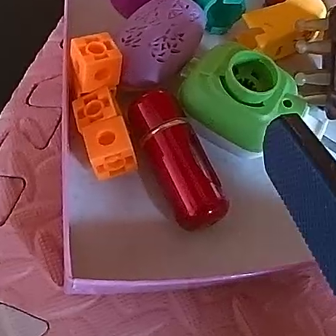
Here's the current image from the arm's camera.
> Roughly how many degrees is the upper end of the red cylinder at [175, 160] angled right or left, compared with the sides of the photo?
left by 28°
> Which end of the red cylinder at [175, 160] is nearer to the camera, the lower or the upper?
the lower end
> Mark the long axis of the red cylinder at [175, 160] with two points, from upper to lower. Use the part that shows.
[140, 93] and [209, 226]
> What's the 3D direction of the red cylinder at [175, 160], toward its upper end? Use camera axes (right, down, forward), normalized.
(-0.44, -0.86, 0.26)
